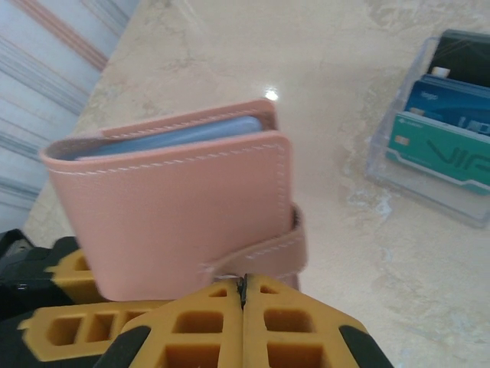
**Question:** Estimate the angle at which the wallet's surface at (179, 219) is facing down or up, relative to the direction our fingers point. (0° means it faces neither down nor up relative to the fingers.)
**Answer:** Down by 5 degrees.

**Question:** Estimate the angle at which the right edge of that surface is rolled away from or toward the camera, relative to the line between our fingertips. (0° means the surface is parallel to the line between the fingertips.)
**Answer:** Away by 5 degrees.

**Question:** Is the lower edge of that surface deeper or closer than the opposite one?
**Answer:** Deeper.

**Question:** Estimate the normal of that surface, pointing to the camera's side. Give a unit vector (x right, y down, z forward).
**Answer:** [0.09, 0.53, -0.85]

